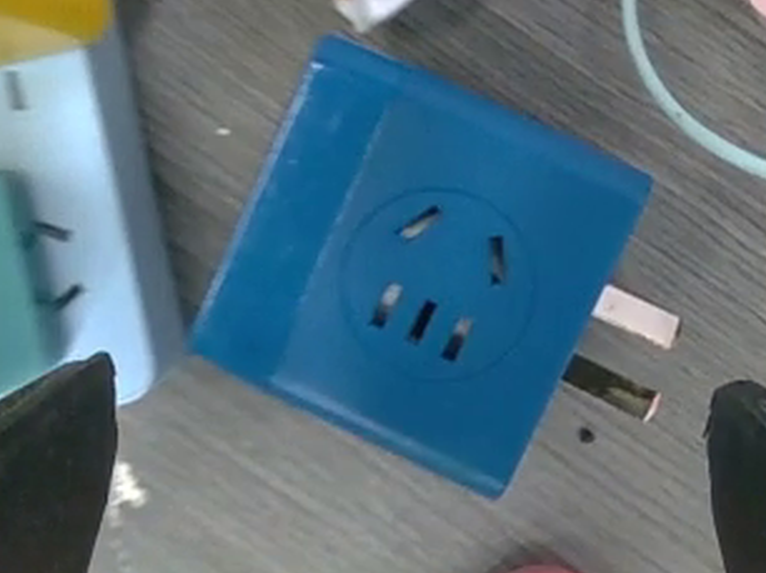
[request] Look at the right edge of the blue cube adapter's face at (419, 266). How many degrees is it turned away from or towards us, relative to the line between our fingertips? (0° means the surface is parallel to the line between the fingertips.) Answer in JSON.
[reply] {"direction": "towards", "degrees": 6}
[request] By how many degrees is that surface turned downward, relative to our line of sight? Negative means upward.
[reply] 5
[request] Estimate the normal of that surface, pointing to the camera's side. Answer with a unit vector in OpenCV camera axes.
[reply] [-0.14, 0.11, -0.98]
